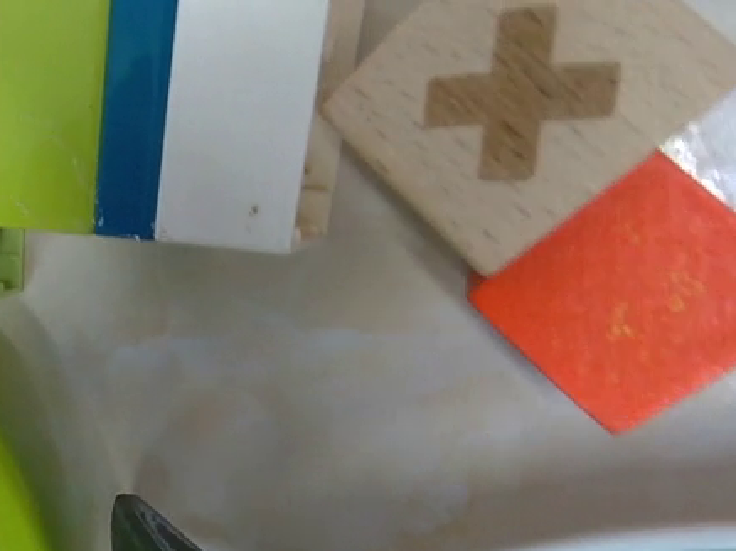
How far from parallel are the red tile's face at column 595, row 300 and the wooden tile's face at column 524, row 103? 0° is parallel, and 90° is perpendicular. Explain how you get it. Normal (right, down, forward): [-0.07, 0.21, -0.98]
Other normal: [-0.07, 0.07, -1.00]
Result: 8°.
